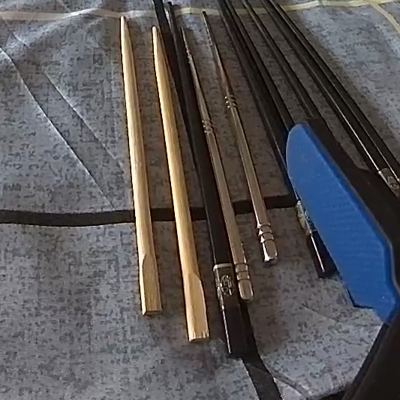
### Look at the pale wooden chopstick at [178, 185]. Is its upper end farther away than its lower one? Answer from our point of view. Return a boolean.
True

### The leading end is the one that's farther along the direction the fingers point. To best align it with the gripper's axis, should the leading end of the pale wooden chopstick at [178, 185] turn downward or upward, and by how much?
Turn it 15° down

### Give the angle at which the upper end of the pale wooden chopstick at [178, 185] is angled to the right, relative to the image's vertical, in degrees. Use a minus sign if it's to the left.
-8

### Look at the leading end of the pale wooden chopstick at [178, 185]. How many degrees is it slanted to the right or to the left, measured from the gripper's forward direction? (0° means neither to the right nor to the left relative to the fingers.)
1° left

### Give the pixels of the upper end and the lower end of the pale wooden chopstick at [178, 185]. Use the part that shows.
[155, 27] and [198, 340]

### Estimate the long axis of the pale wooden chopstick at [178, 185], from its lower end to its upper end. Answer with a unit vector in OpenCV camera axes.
(-0.15, -0.82, 0.55)

